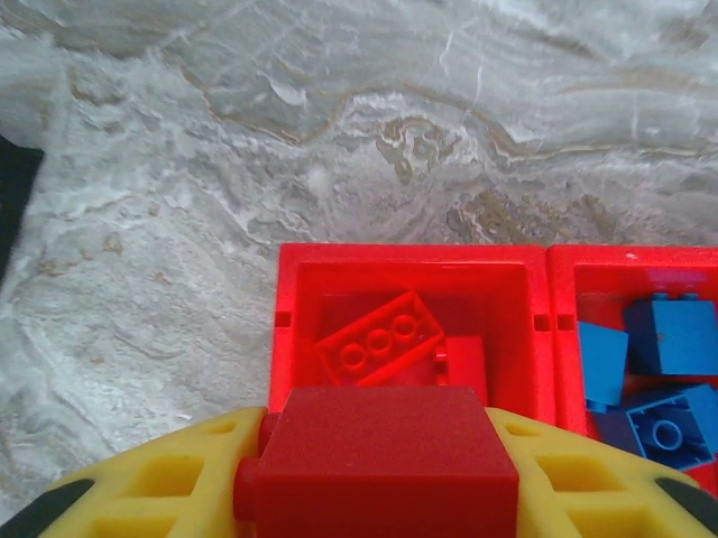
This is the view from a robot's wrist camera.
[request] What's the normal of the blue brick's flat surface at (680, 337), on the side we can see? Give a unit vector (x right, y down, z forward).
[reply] [-0.09, -0.23, -0.97]
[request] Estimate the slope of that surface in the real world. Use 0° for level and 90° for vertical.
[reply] 2 deg
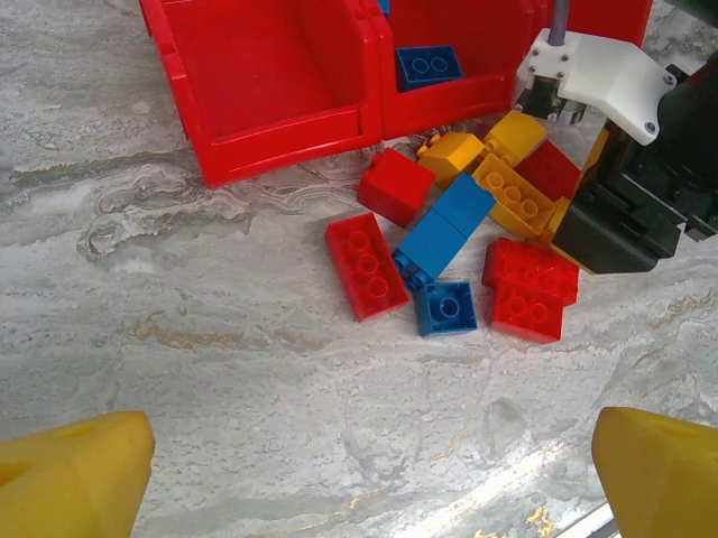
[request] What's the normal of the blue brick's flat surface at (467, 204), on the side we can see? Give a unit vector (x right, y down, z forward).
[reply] [0.21, -0.30, -0.93]
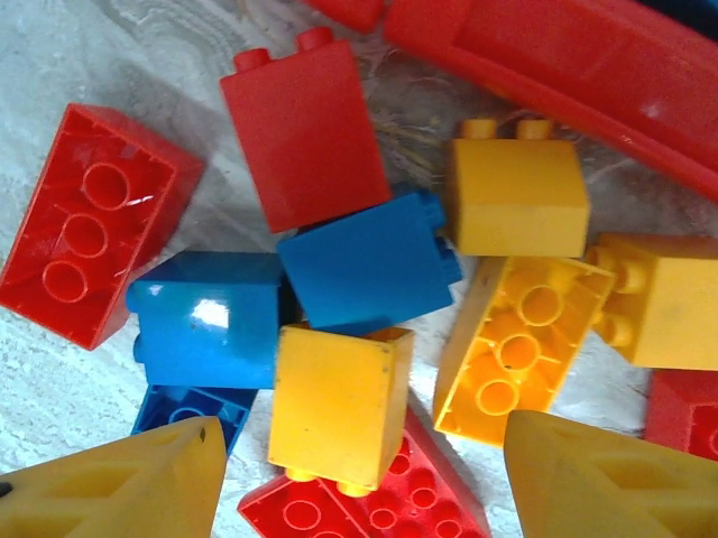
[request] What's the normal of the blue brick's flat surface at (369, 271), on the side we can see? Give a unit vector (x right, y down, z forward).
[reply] [-0.02, 0.29, -0.96]
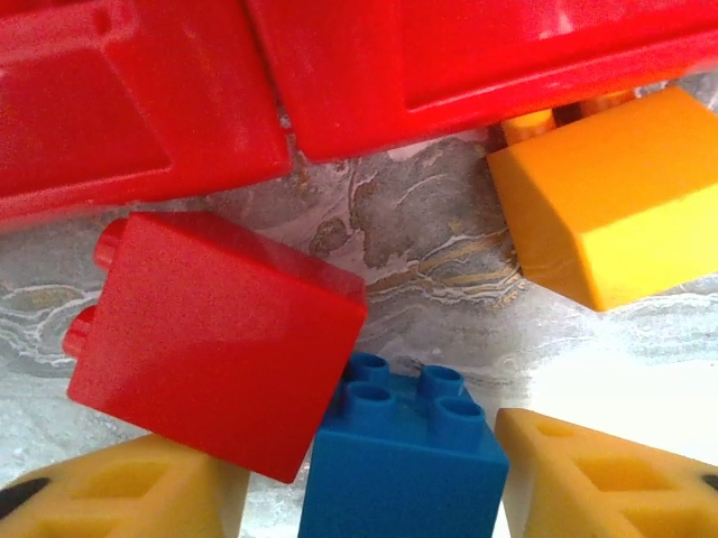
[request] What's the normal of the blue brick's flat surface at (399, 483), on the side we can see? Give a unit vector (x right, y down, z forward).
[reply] [-0.02, 0.12, -0.99]
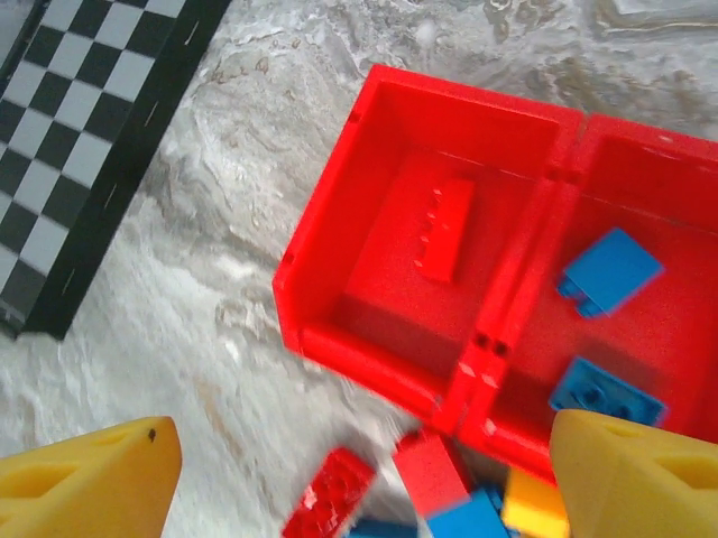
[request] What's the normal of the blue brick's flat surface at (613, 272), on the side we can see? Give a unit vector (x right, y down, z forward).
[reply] [-0.27, -0.17, -0.95]
